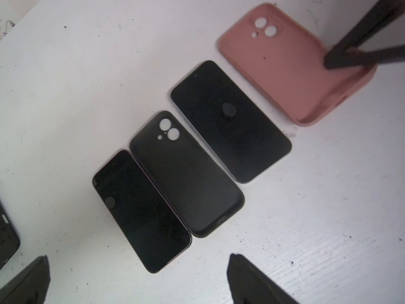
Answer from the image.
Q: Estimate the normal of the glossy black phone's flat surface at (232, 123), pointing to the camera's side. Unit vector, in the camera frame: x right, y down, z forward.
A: (0.03, -0.20, -0.98)
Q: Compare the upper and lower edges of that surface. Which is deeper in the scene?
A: The upper edge.
